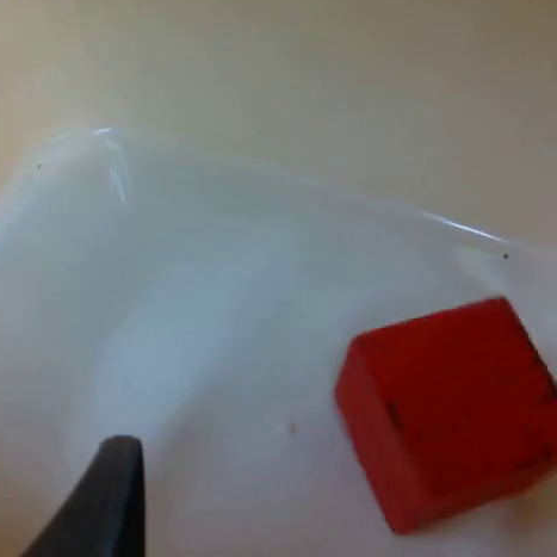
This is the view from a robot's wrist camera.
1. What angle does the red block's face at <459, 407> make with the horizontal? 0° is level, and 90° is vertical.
2 deg.
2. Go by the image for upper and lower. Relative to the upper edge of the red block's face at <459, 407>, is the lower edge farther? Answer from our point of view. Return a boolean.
False
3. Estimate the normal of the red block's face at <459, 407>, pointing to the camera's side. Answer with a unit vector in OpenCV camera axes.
(0.03, -0.50, -0.86)
